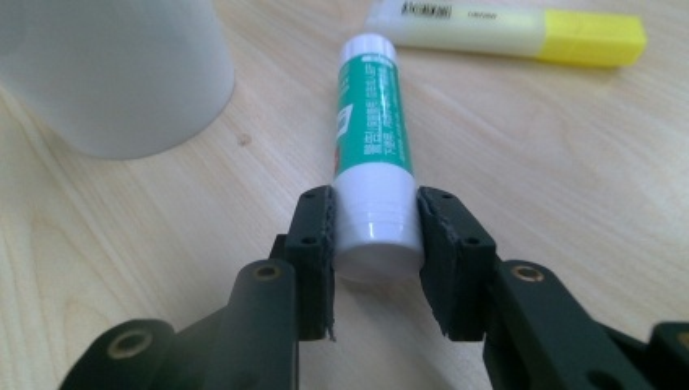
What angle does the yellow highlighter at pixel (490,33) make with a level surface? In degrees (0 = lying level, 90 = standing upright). 2°
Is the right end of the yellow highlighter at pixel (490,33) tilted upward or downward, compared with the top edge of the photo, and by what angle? down by 2°
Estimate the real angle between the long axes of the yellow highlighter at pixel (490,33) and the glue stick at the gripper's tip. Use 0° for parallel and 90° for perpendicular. 78°
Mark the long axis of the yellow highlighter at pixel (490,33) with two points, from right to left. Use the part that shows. (648,39) and (365,28)
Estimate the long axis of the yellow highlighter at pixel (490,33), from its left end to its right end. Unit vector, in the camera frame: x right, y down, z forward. (0.98, 0.12, -0.17)
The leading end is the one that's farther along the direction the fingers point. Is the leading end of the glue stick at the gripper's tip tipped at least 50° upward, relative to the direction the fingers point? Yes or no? no
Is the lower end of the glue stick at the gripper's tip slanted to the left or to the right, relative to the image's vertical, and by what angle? right by 4°
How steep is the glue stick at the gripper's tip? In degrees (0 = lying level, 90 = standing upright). 2°
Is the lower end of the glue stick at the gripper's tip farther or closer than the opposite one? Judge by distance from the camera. closer
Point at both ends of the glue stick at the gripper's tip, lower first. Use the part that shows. (379,282) and (362,34)
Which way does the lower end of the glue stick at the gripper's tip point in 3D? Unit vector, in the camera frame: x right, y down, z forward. (0.01, 0.83, -0.56)
